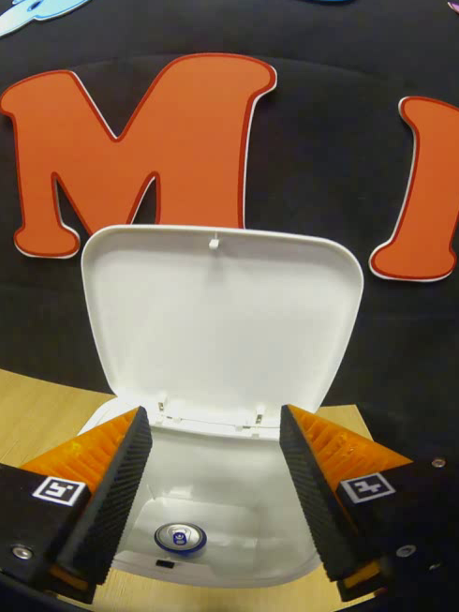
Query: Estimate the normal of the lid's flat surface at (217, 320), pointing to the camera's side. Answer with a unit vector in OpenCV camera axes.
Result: [-0.10, 0.52, -0.85]
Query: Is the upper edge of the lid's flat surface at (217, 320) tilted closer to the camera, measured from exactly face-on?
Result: yep
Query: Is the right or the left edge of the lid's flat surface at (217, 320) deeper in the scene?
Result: left
